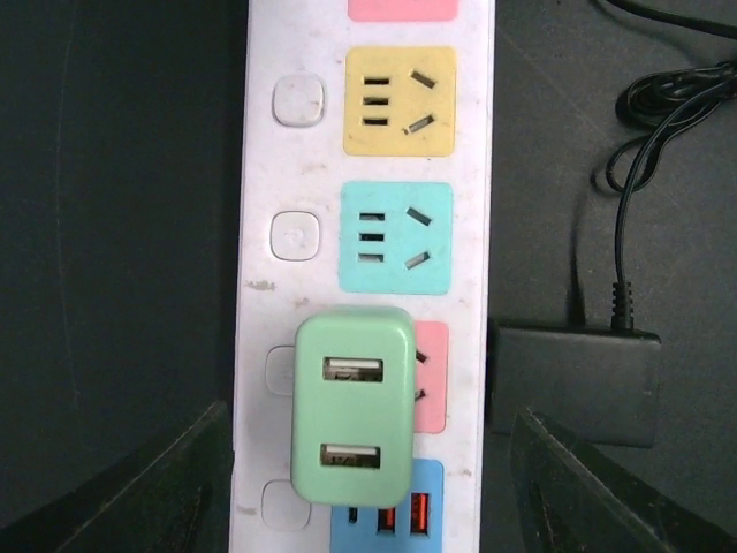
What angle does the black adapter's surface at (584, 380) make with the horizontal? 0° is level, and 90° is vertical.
2 degrees.
